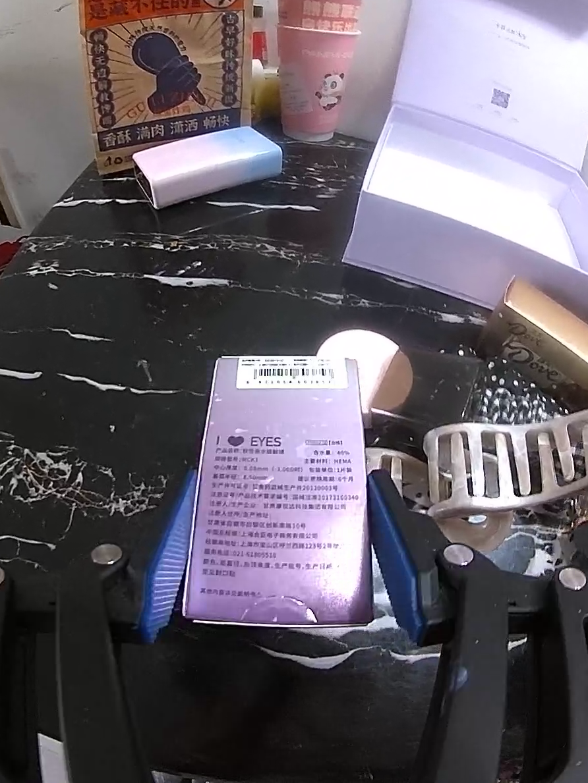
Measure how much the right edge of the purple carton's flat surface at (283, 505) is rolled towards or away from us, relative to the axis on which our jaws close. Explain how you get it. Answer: Normal (right, down, forward): x=0.02, y=-0.58, z=-0.82
Line between the fingertips: x=1.00, y=0.00, z=0.05
Result: 1 degree towards
